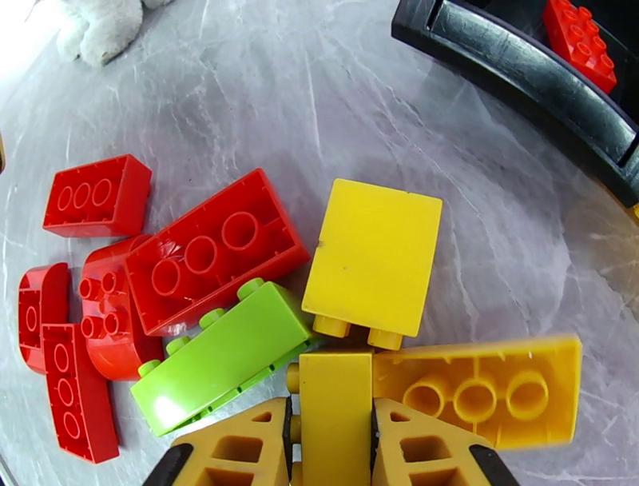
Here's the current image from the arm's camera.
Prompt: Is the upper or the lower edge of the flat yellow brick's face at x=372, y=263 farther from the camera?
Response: The upper edge

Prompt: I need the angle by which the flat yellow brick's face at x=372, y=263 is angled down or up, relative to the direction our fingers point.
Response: Up by 40°

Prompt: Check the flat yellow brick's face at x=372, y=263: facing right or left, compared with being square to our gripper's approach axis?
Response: Left

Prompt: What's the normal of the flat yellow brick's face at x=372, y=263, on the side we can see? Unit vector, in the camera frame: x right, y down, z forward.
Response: [-0.17, -0.23, -0.96]

